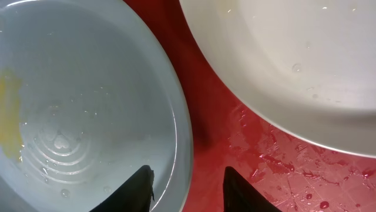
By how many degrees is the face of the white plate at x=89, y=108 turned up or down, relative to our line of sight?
down by 15°

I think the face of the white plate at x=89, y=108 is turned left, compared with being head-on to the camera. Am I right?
yes

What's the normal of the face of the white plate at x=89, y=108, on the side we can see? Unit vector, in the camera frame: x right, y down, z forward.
[-0.19, 0.20, -0.96]

